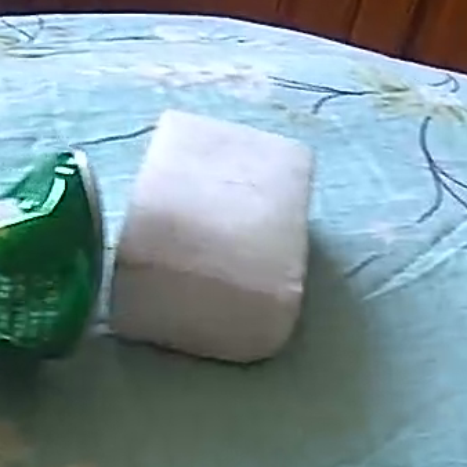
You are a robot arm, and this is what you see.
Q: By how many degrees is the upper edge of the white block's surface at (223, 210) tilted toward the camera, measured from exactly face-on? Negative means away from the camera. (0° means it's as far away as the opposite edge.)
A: -53
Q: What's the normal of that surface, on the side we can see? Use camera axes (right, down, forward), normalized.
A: (0.22, -0.77, -0.60)
